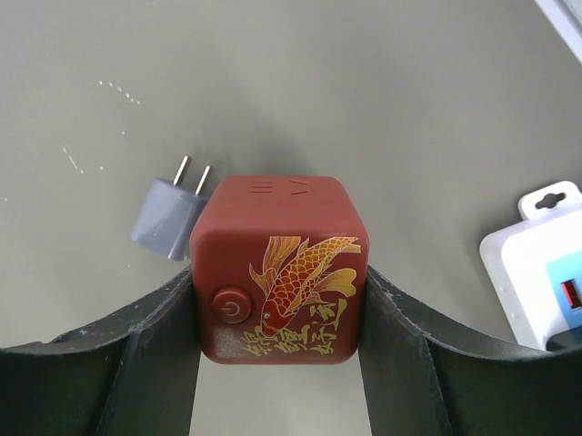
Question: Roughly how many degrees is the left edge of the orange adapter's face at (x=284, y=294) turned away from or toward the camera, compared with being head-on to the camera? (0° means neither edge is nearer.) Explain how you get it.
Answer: Normal (right, down, forward): [0.00, 0.29, -0.96]
Result: 1 degree away

